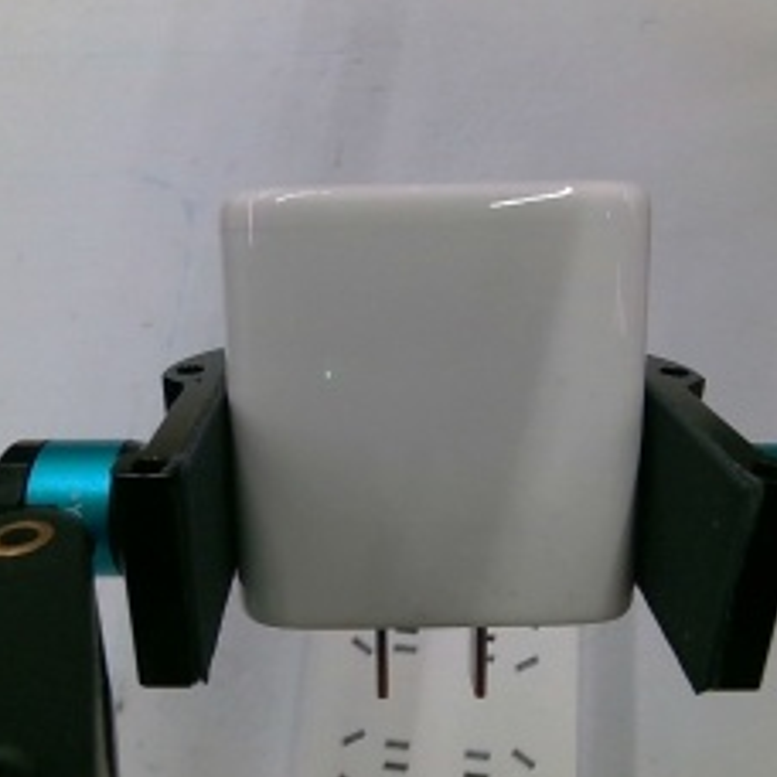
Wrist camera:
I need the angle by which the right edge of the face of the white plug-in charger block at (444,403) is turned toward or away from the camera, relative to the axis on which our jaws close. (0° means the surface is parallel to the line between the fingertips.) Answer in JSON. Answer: {"direction": "toward", "degrees": 1}
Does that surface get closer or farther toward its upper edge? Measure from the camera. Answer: Closer.
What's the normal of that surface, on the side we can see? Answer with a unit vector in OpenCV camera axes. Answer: (0.01, 0.20, -0.98)
